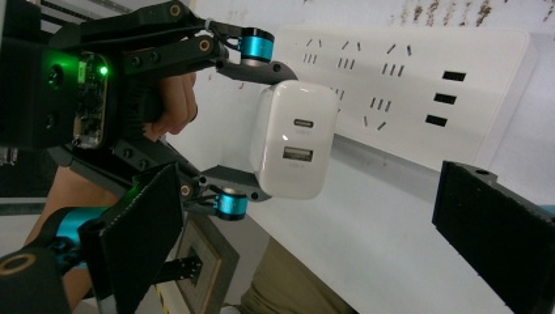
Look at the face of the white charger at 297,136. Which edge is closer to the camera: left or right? left
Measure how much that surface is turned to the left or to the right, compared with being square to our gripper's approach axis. right by 4°
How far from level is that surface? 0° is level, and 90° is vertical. 55°
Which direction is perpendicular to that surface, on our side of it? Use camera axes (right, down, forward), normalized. (0.08, 0.20, -0.98)
